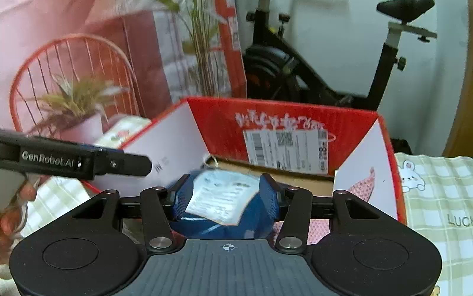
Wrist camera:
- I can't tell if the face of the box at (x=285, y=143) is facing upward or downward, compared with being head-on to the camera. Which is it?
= down
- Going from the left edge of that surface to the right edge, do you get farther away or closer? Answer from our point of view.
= closer
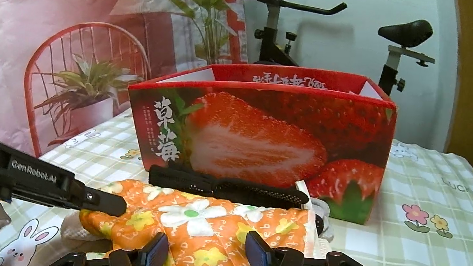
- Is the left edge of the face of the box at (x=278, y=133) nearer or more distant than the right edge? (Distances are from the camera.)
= more distant
